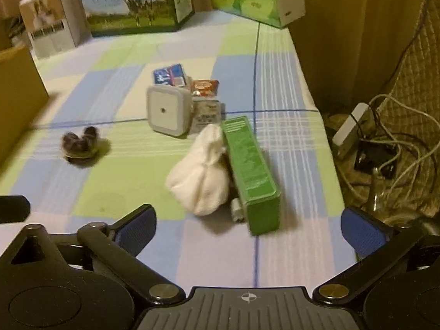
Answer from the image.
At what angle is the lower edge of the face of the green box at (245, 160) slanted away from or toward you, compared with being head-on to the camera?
toward me by 43°
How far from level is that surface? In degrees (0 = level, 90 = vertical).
1°
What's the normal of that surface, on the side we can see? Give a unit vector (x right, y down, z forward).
[-0.13, -0.67, -0.74]
